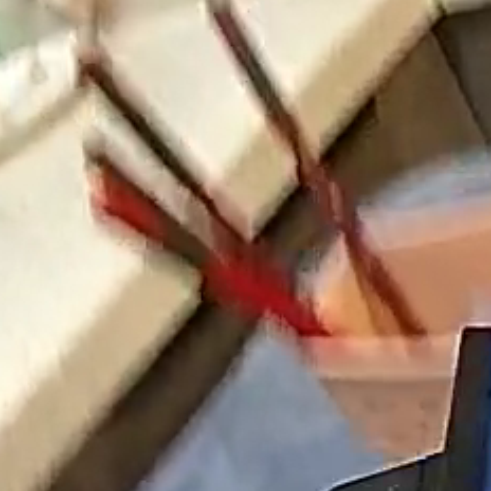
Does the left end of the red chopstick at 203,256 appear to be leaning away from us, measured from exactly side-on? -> no
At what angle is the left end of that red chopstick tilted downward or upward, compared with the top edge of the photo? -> upward by 33°
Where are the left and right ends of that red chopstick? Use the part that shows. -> 77,173 and 330,335
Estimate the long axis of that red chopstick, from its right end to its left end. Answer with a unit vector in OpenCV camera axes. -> [-0.77, -0.49, -0.41]
